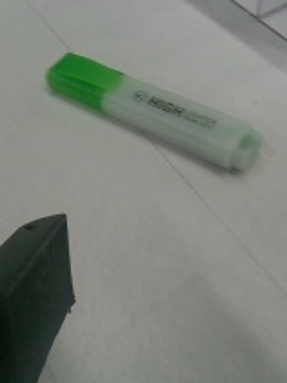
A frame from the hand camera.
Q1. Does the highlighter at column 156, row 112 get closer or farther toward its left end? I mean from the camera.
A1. farther

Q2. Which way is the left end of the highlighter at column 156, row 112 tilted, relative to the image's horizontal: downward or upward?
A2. upward

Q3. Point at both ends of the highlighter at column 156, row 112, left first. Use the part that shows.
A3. column 49, row 68 and column 256, row 154

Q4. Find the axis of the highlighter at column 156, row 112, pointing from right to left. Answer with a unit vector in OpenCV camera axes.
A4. (-0.83, -0.41, 0.37)

